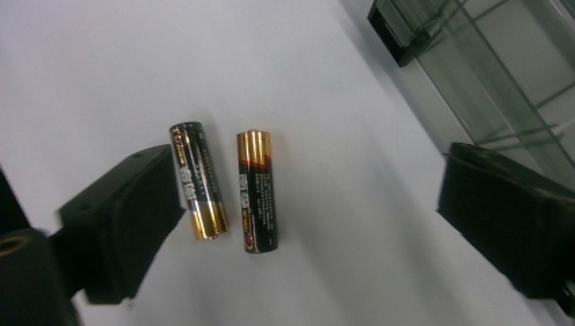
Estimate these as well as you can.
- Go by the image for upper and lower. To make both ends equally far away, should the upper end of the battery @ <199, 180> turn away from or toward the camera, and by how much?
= turn it toward the camera by 3°
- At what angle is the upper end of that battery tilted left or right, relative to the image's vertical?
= left by 14°
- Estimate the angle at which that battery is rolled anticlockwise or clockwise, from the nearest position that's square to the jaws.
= anticlockwise by 16°
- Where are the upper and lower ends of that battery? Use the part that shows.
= <184, 122> and <214, 238>
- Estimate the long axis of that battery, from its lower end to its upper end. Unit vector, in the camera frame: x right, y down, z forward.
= [-0.26, -0.97, 0.03]
